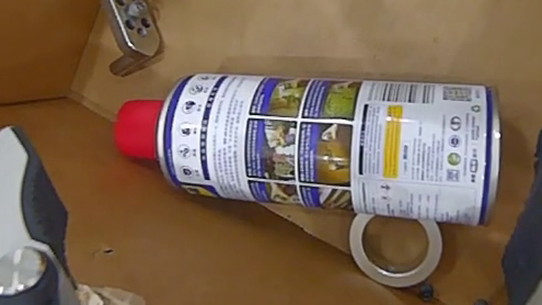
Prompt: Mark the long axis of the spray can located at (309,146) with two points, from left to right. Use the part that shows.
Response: (114,132) and (499,158)

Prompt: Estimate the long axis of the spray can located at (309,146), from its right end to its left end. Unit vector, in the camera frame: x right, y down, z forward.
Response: (-0.94, -0.07, 0.33)

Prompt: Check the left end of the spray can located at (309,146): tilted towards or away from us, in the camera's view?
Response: Away

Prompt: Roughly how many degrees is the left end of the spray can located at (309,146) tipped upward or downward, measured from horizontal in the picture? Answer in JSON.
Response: {"direction": "up", "degrees": 4}

